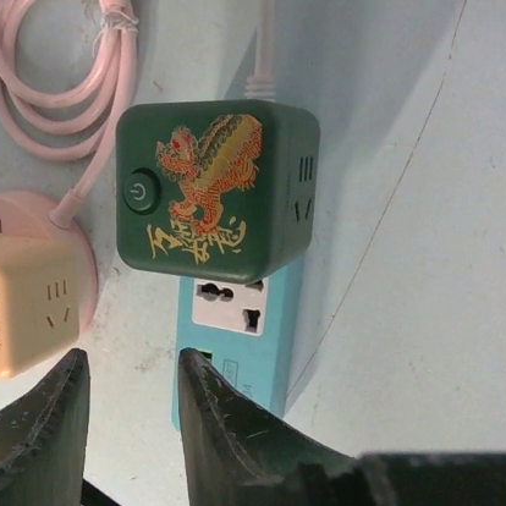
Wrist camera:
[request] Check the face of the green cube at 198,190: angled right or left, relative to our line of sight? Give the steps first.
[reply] Normal (right, down, forward): x=-0.35, y=0.15, z=-0.93
Result: left
